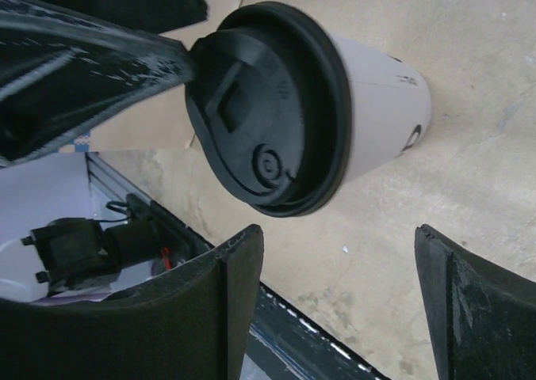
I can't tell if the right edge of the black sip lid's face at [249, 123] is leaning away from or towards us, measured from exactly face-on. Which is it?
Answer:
Towards.
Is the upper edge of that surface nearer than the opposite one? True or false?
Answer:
True.
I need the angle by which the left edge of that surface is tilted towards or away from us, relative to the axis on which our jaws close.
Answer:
Away by 37°.
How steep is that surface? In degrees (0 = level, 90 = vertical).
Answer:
7°.
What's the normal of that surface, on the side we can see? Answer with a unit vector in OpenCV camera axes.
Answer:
x=-0.75, y=0.32, z=-0.58
